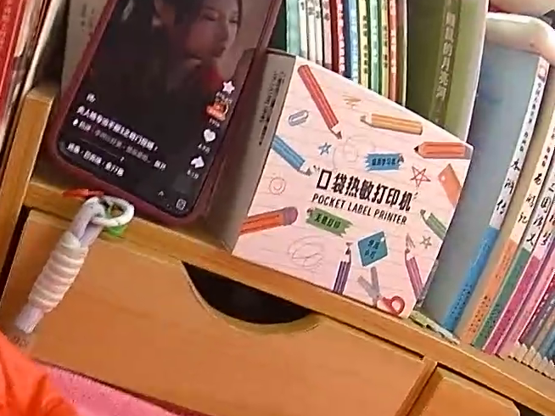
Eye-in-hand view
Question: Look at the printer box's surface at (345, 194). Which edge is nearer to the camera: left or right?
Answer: The left edge.

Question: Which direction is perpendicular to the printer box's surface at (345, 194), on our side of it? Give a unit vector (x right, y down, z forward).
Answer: [0.34, 0.27, -0.90]

